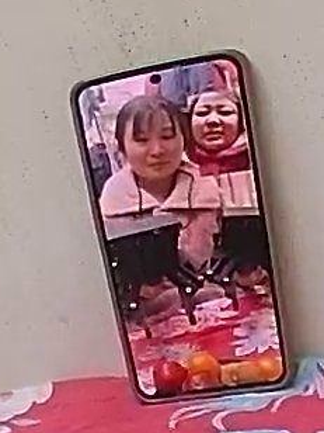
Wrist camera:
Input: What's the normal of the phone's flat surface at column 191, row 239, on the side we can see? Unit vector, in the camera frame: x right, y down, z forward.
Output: x=-0.25, y=0.13, z=-0.96
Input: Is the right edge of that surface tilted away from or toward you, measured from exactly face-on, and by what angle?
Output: 13 degrees toward
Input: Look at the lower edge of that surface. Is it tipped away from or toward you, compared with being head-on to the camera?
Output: away
